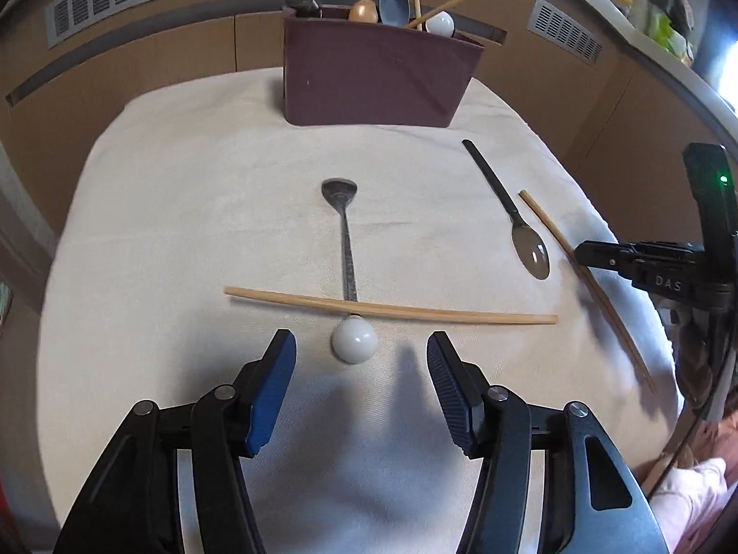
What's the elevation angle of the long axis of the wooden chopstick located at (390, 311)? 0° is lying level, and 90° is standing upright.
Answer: 2 degrees
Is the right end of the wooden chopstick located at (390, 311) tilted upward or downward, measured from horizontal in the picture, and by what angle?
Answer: 5 degrees down
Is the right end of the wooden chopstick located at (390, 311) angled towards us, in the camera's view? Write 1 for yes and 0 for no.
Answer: 0
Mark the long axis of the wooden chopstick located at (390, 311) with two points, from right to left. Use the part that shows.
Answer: (557, 320) and (223, 290)
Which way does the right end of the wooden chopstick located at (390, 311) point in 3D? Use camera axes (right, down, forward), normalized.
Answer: (0.98, 0.12, 0.16)
